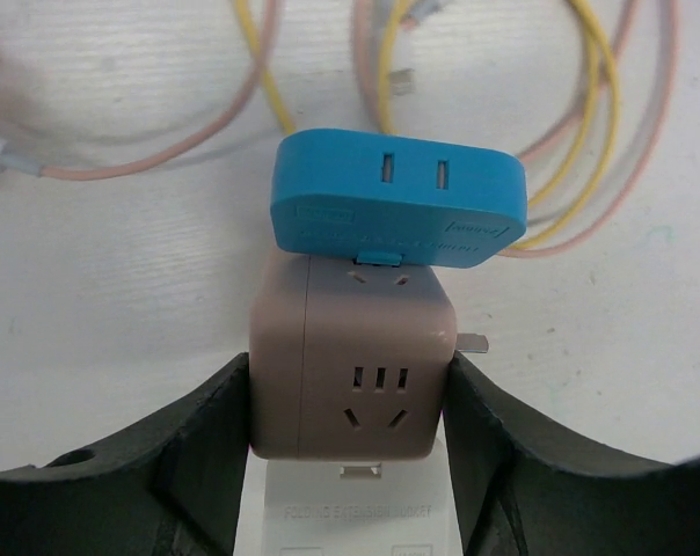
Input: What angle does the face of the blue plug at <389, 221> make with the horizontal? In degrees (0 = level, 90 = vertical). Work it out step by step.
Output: Normal (right, down, forward): (-0.08, 0.95, -0.30)
Up: (0.13, 0.37, -0.92)
Result: 52°.
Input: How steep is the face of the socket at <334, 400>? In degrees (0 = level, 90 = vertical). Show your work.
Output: Normal (right, down, forward): (0.03, 0.33, -0.94)
Up: (0.13, 0.37, -0.92)
Result: 7°.
